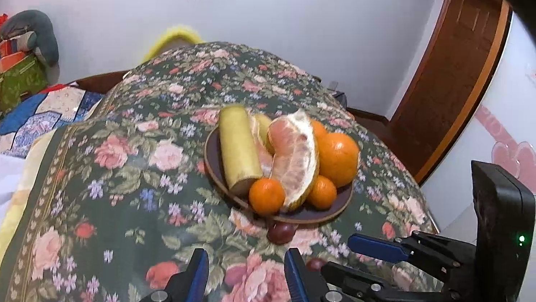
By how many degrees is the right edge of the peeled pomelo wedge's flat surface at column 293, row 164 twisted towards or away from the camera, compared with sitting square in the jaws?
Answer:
towards by 31 degrees
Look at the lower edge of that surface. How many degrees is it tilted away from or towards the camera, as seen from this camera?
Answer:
towards by 24 degrees
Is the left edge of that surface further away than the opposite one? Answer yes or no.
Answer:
yes
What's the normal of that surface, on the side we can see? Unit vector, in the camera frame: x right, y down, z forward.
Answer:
[-0.44, -0.43, -0.79]
